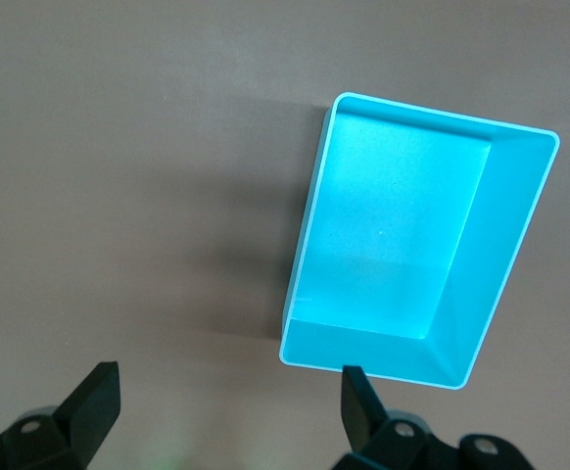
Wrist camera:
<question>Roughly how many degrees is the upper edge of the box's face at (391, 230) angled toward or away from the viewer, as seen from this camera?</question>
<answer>16° toward</answer>
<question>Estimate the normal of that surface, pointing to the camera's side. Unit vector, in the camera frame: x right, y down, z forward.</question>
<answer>(0.06, 0.27, -0.96)</answer>
